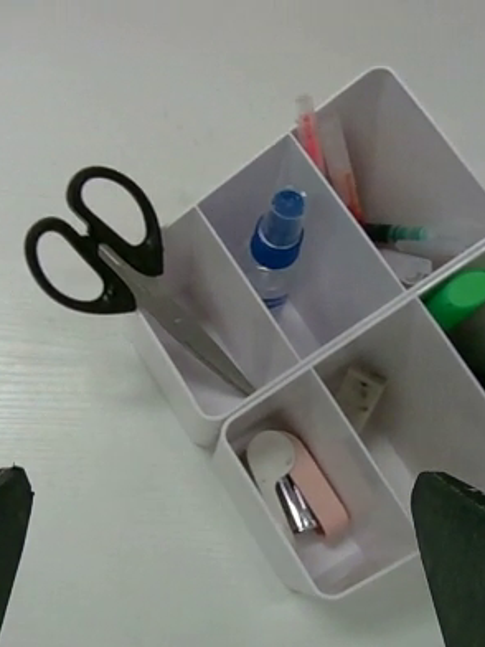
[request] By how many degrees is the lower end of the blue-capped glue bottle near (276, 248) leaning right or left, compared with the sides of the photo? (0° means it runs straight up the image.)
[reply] 11° left
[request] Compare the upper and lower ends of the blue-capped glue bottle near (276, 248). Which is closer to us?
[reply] upper
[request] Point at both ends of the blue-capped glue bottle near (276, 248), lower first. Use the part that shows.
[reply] (265, 308) and (288, 186)
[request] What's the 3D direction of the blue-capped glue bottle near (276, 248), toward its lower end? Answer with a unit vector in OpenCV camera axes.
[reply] x=-0.08, y=0.56, z=0.83
